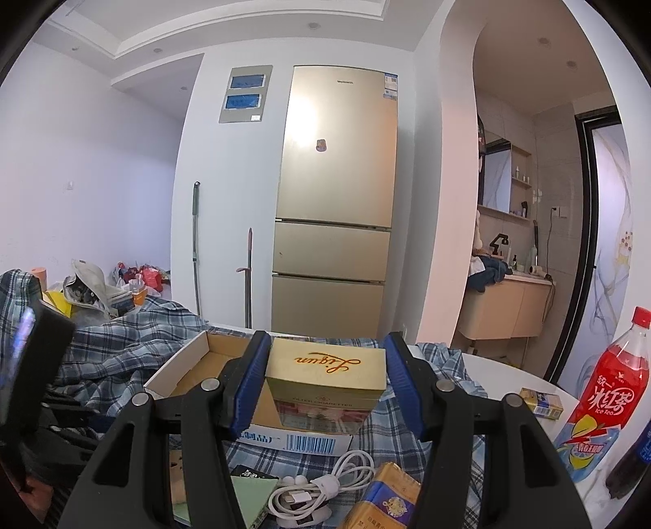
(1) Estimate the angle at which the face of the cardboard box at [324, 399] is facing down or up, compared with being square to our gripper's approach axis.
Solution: 23° down
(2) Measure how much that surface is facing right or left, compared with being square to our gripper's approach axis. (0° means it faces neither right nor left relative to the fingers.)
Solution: 6° left
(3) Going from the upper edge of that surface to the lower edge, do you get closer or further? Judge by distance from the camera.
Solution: further
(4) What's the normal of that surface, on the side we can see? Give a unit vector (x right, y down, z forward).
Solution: x=-0.10, y=0.59, z=-0.80
